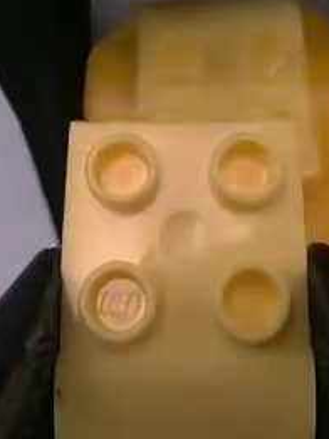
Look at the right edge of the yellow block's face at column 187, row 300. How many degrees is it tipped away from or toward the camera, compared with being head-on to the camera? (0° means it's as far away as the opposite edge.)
0 deg
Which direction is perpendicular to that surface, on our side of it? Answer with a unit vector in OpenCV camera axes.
(-0.03, -0.07, -1.00)
